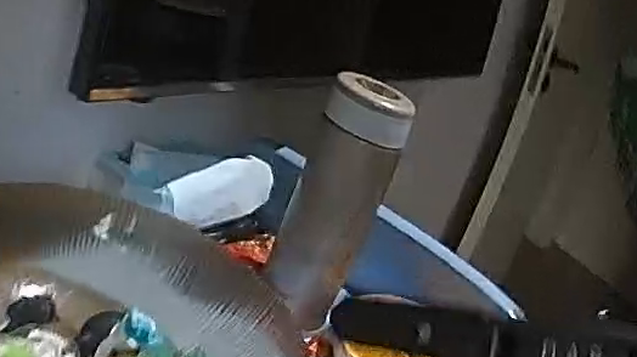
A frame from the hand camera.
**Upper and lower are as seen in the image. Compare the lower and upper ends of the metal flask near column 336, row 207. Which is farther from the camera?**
Lower.

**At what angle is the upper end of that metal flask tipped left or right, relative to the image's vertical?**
Right by 24 deg.

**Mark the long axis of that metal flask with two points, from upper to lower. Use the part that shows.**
column 386, row 83 and column 277, row 326

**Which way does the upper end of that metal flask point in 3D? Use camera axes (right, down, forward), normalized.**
(0.40, -0.86, -0.31)

